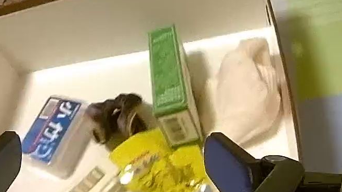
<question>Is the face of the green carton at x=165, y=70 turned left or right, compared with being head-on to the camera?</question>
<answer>left</answer>
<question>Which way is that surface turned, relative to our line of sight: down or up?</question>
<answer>up</answer>
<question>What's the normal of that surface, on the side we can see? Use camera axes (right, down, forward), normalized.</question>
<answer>[-0.31, -0.63, -0.71]</answer>
